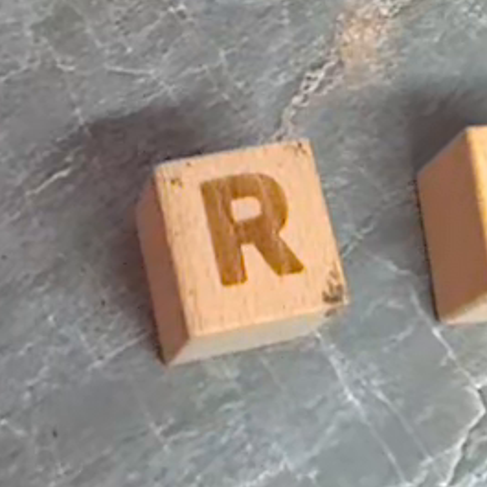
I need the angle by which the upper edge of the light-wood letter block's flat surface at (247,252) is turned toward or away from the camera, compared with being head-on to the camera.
13 degrees away
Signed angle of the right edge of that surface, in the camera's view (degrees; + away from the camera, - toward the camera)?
12
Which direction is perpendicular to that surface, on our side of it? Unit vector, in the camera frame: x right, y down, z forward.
x=0.20, y=-0.23, z=-0.95
